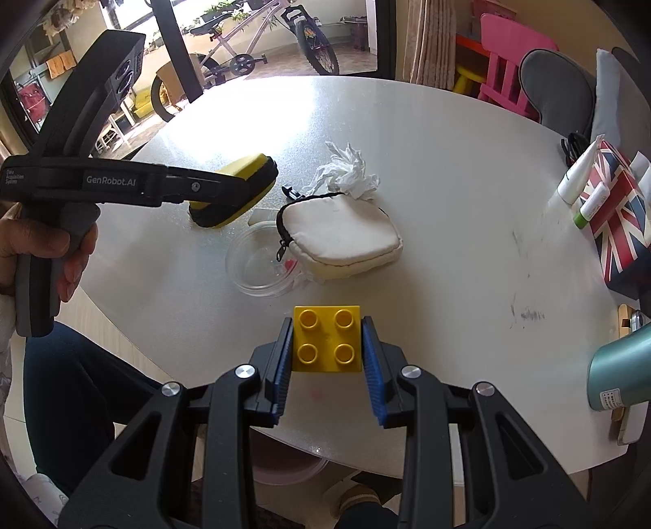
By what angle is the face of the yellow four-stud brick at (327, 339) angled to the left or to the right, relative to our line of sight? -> Left by 3 deg.
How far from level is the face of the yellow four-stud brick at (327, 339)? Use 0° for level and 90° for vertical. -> 4 deg.
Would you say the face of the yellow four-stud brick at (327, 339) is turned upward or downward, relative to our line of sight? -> Up.
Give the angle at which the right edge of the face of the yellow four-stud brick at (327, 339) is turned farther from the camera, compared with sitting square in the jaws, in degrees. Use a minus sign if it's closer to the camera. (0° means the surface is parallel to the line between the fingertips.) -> -4
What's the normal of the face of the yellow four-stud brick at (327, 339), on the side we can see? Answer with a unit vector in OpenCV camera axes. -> (-0.07, -0.43, -0.90)
